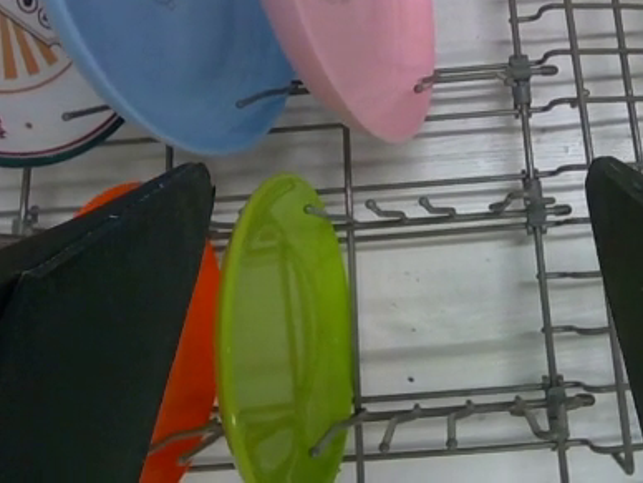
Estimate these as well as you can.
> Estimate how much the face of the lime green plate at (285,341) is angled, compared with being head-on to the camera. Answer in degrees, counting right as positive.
68
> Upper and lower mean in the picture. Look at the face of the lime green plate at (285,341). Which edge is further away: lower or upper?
upper
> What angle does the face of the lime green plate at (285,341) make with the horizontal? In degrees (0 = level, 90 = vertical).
81°
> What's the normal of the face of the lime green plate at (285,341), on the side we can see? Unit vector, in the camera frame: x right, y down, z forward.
[0.94, -0.14, -0.32]
